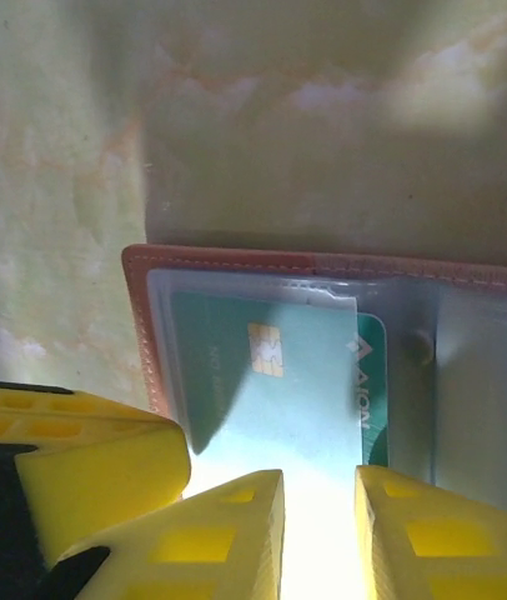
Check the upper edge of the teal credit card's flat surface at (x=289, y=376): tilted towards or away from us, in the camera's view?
Towards us

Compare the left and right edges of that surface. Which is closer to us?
The right edge

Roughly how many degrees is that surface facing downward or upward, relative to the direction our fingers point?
7° upward

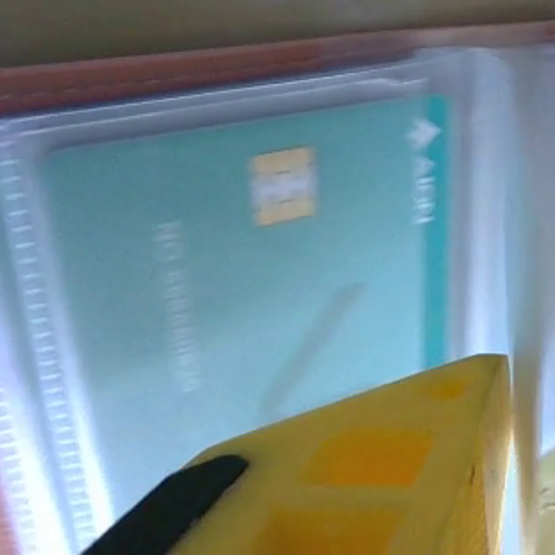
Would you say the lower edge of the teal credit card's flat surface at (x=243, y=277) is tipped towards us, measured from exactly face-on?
No

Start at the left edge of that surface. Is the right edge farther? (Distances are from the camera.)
Yes

